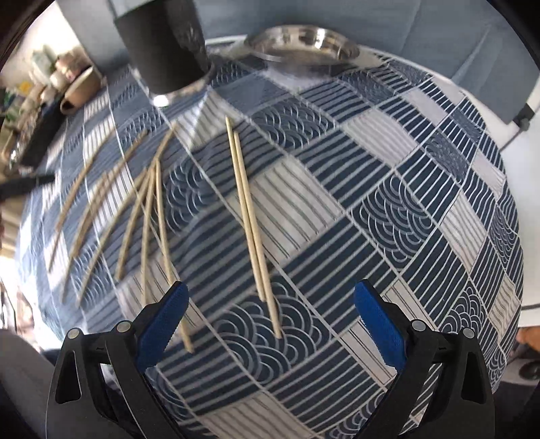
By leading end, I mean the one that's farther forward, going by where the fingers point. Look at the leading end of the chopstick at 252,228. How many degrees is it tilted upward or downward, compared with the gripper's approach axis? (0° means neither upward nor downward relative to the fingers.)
58 degrees up.
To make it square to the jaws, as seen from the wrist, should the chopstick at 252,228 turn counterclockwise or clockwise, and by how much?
Turn it 16 degrees CW.
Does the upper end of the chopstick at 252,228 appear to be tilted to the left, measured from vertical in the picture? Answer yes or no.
Yes.
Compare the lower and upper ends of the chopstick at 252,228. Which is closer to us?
Lower.
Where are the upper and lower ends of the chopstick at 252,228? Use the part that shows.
228,116 and 279,338
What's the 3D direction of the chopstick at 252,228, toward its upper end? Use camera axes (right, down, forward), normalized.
[-0.24, -0.92, 0.31]
